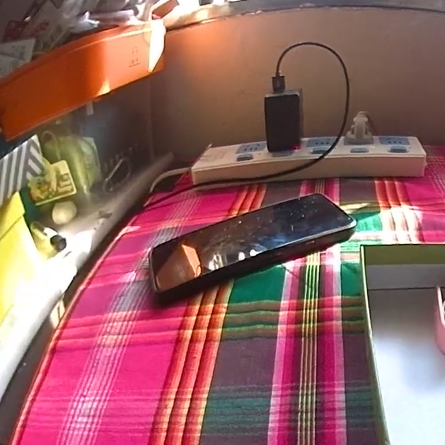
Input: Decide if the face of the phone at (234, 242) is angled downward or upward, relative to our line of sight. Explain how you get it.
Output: Normal (right, down, forward): x=-0.21, y=-0.87, z=-0.45
Result: Upward.
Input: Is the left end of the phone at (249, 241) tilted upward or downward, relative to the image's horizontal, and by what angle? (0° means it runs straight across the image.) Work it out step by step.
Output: Ends: left (150, 279); right (352, 211)
Result: Downward by 18 degrees.
